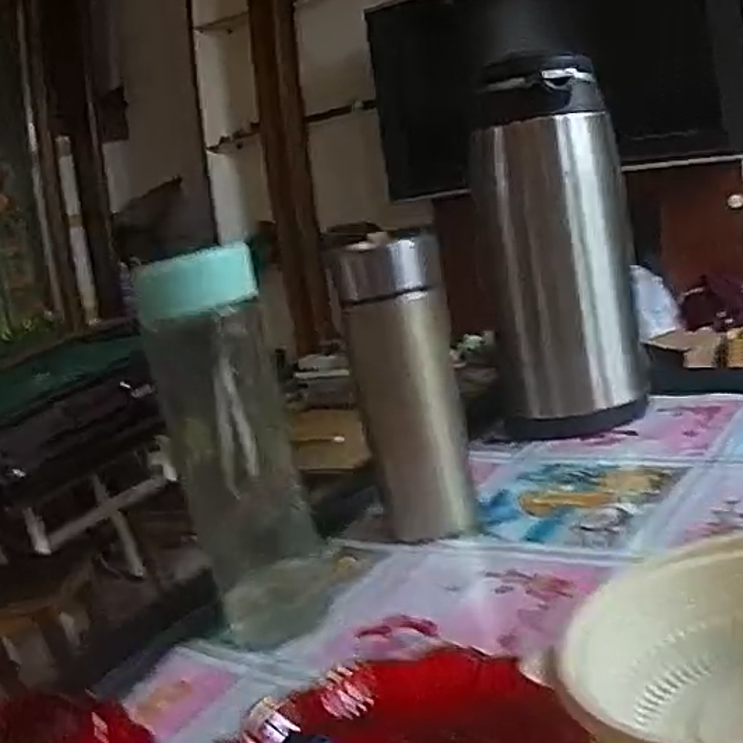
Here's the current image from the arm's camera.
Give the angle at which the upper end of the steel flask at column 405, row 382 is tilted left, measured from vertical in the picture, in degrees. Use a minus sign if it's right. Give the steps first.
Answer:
Ends: upper column 376, row 221; lower column 440, row 541
Result: 11
